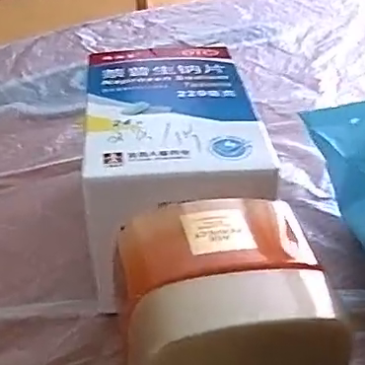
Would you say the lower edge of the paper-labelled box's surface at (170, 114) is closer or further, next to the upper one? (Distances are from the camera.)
closer

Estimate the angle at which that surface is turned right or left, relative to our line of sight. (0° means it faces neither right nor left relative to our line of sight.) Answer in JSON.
{"direction": "left", "degrees": 3}

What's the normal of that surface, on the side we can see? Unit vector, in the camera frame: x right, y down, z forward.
(-0.01, -0.81, -0.58)

